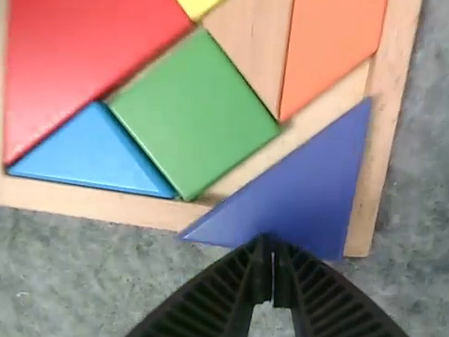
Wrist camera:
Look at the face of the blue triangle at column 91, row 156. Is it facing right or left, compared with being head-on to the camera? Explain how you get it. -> Normal (right, down, forward): (-0.16, 0.14, -0.98)
Result: Left
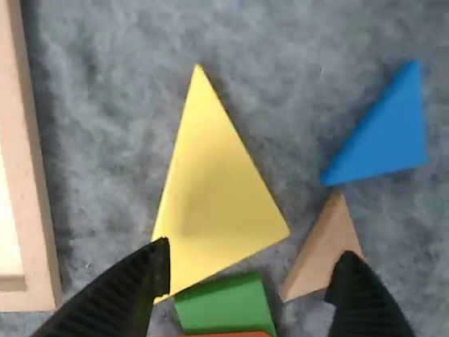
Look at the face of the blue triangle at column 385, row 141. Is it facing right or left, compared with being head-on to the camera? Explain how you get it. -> Normal (right, down, forward): (0.08, 0.26, -0.96)
Result: Right
